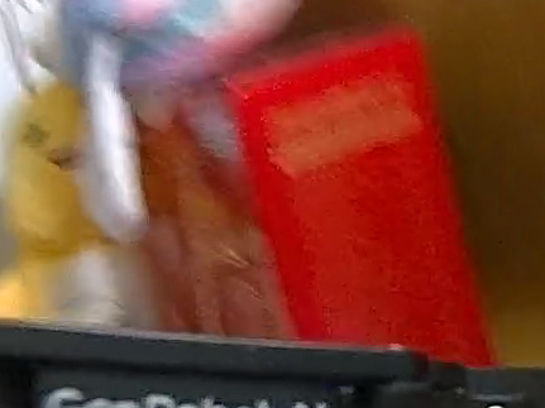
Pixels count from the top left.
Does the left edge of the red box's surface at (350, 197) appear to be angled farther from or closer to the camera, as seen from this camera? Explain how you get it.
Normal (right, down, forward): x=0.40, y=0.05, z=-0.92
Result: Closer
